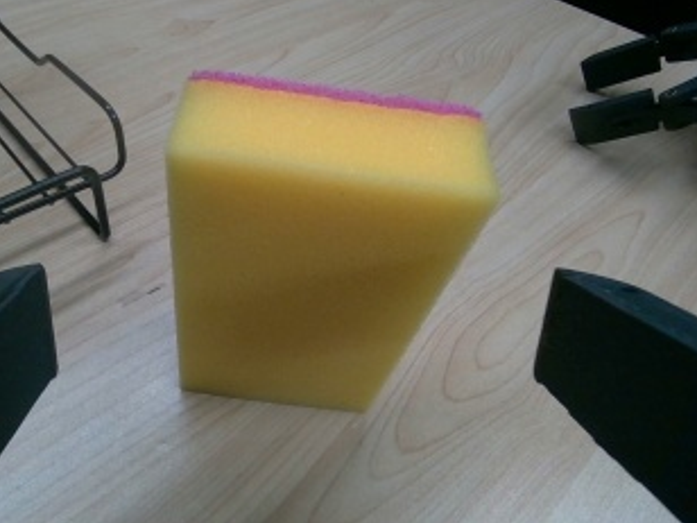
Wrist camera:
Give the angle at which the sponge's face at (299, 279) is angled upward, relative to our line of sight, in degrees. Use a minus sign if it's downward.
-51
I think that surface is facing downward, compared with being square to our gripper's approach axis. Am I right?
Yep
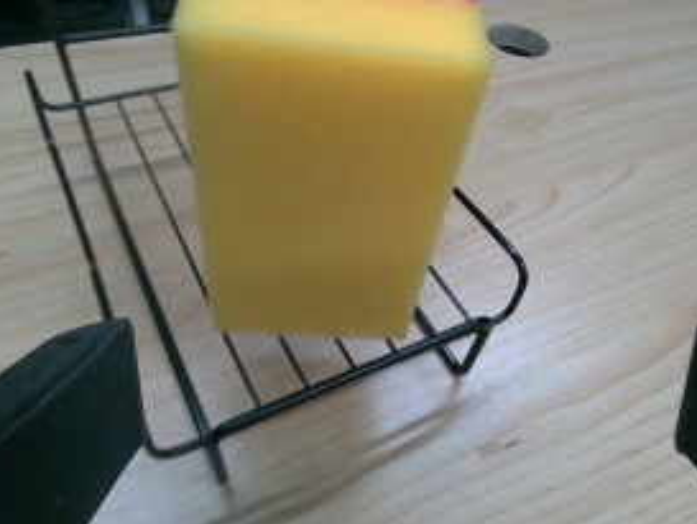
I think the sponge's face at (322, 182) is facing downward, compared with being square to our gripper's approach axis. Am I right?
Yep
